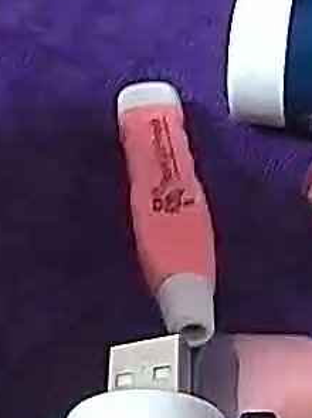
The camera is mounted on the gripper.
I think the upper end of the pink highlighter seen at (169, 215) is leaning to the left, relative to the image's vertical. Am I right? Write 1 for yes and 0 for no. 1
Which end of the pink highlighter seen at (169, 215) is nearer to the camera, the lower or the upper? lower
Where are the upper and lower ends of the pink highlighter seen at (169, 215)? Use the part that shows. (141, 82) and (196, 347)
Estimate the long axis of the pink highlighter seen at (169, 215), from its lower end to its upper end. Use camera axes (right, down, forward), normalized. x=-0.12, y=-0.62, z=0.77
